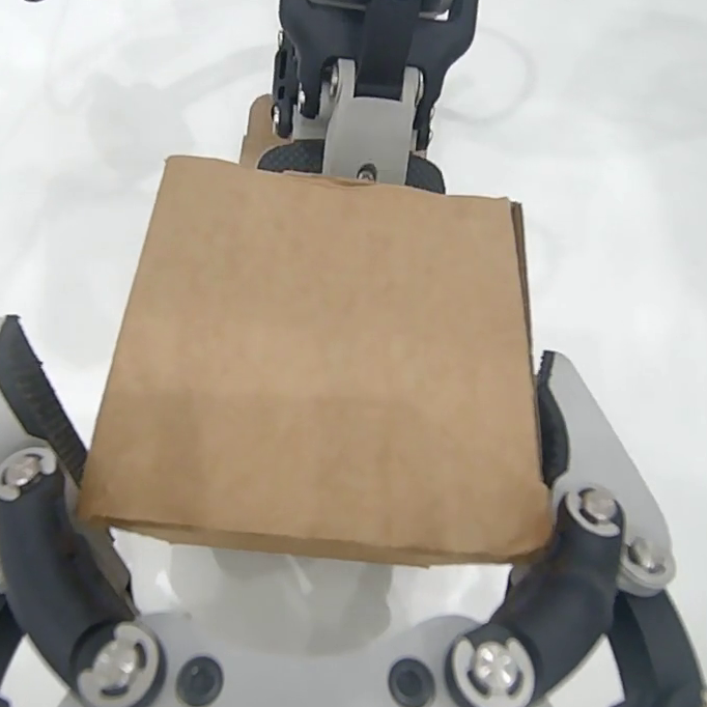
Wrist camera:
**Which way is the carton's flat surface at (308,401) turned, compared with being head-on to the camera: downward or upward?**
upward

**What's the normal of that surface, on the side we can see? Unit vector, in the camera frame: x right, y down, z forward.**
[0.14, -0.31, -0.94]

